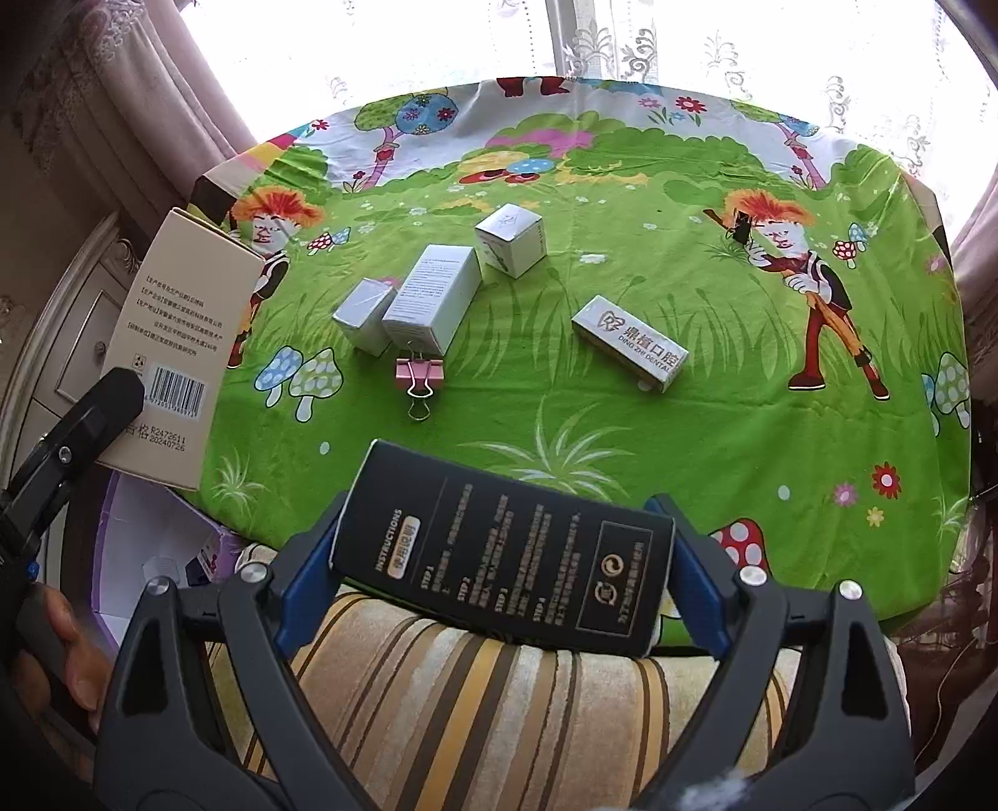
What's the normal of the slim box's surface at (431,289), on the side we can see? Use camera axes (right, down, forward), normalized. (-0.17, -0.45, -0.88)
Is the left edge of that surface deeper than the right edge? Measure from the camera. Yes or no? yes
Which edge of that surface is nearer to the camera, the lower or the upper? lower
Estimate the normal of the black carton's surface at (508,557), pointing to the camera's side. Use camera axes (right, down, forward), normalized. (-0.03, -0.44, -0.90)
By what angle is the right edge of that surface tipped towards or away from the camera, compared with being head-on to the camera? 0 degrees
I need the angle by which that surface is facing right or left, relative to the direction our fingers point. 1 degree left
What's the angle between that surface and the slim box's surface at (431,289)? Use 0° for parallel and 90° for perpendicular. 8 degrees
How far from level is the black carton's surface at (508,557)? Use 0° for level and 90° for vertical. 9 degrees
